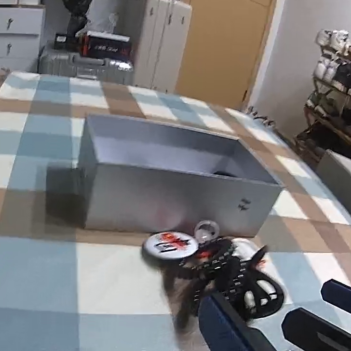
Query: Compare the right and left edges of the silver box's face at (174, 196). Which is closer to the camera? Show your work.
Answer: Normal (right, down, forward): x=0.32, y=0.55, z=-0.78
Result: the left edge
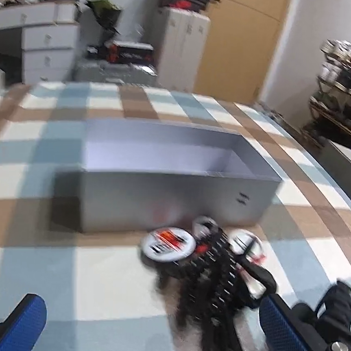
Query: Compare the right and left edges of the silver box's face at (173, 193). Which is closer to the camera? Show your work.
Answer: Normal (right, down, forward): x=0.27, y=0.58, z=-0.77
Result: the left edge
